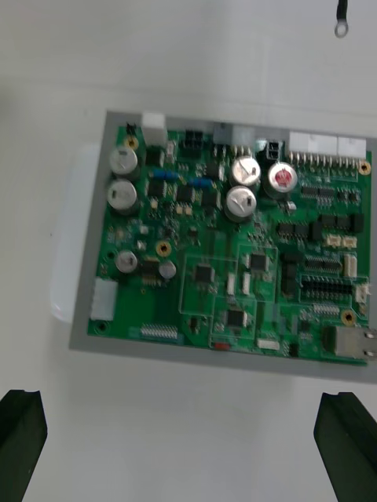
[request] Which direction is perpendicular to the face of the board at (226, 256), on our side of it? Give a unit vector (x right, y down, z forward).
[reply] x=-0.01, y=-0.13, z=-0.99
